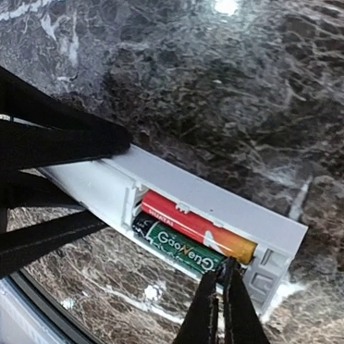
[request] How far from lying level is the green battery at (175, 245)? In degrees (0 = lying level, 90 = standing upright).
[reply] 4°
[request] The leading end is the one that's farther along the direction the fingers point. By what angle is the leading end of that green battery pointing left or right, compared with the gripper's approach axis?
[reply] 58° left
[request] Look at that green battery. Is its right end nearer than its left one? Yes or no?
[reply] yes
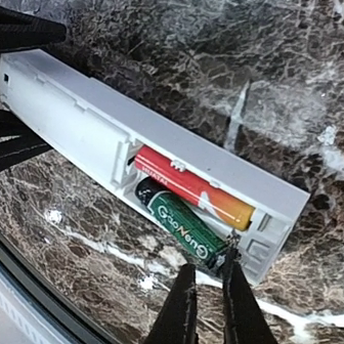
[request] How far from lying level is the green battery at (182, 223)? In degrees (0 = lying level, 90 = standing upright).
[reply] 15°
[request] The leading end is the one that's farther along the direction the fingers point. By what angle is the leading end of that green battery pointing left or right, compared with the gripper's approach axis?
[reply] 43° left
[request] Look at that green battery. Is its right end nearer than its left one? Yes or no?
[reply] yes
